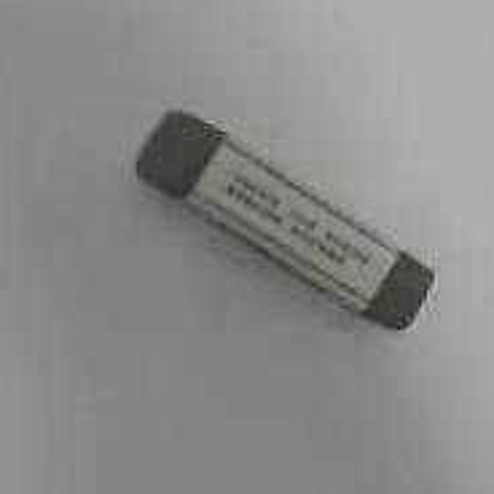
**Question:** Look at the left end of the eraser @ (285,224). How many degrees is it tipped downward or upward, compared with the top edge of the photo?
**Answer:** up by 32°

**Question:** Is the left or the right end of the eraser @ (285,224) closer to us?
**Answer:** left

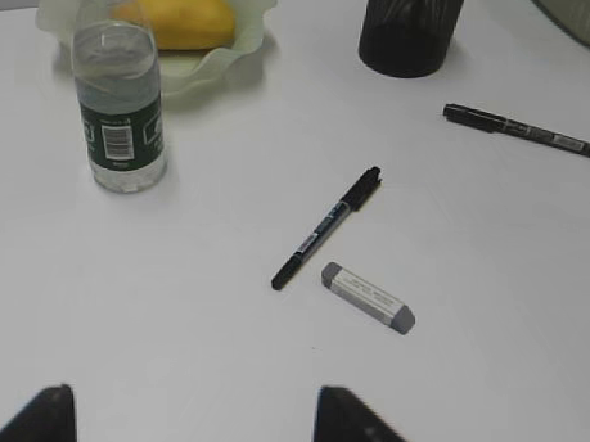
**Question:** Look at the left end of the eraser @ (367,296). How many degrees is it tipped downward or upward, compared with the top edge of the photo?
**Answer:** up by 31°

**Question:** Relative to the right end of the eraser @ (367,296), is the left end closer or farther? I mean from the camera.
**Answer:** farther

